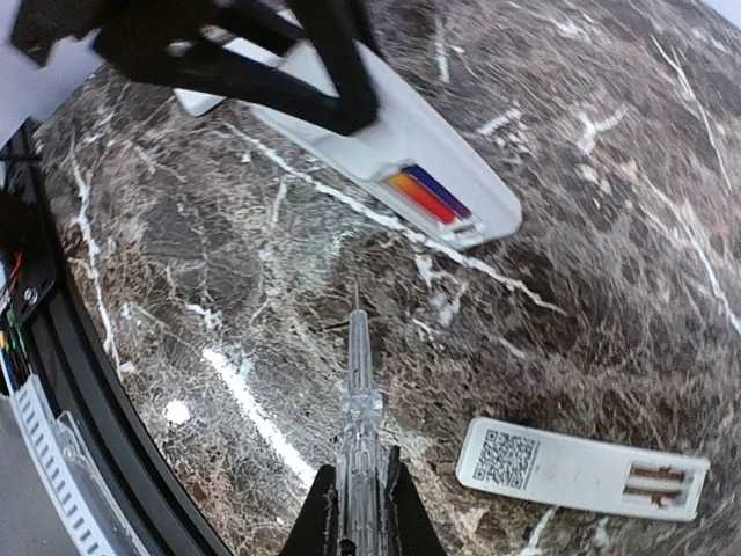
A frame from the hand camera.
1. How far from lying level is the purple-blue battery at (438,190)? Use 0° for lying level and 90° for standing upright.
53 degrees.
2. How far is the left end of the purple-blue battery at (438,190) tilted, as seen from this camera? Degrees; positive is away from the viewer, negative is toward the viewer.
-41
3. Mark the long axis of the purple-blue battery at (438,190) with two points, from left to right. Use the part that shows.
(407,164) and (468,217)
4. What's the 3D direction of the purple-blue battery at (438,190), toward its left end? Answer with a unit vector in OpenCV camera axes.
(-0.68, -0.36, -0.63)
